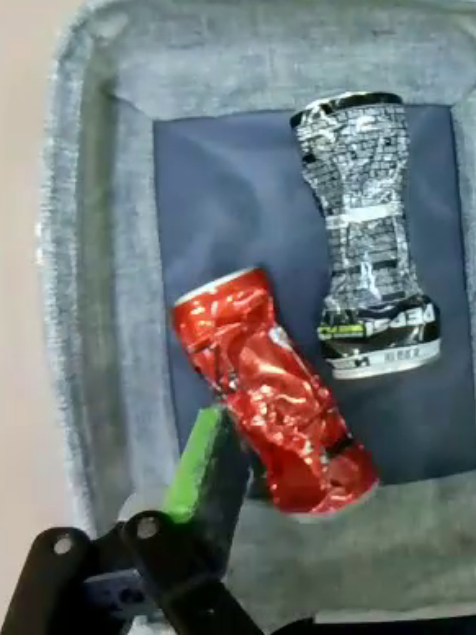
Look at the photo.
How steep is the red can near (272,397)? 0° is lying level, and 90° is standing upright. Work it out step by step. Ends: lower (341,509); upper (207,282)
Axis, upper to lower (right, down, forward): (0.49, 0.87, 0.04)
Up: (-0.12, 0.04, -0.99)
Result: 4°
